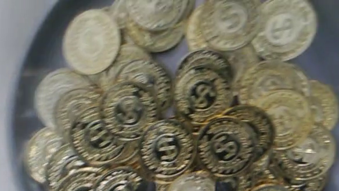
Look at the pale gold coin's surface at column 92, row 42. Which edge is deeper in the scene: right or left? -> the left edge
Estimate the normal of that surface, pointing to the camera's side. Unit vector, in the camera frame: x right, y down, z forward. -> x=-0.17, y=-0.03, z=-0.98
